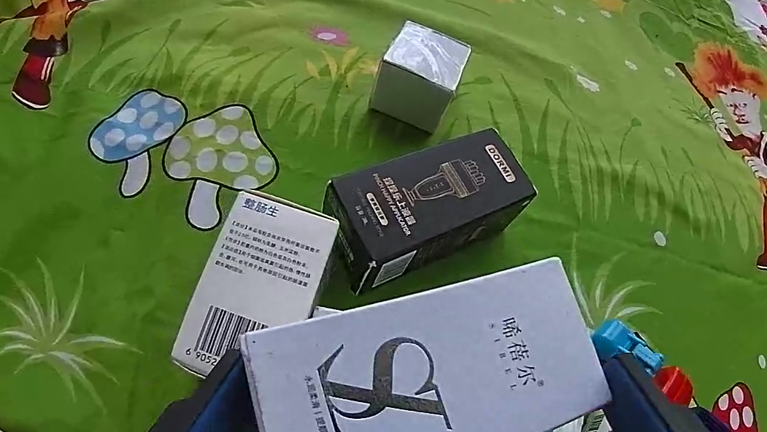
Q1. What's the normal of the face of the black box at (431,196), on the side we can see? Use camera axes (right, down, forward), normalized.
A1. x=0.18, y=-0.44, z=-0.88

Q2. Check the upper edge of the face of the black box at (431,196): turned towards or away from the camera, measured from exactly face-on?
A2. Away.

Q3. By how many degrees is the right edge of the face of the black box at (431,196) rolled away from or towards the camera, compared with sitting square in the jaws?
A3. 15° away.

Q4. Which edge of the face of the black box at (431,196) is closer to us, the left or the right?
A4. Left.

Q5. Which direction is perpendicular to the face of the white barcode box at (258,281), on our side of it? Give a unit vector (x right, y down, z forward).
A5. x=0.16, y=-0.46, z=-0.87

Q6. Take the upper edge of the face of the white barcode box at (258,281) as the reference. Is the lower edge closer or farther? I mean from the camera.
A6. Closer.

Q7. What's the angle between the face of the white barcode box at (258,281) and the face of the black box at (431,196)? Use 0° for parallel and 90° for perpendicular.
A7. 2°.

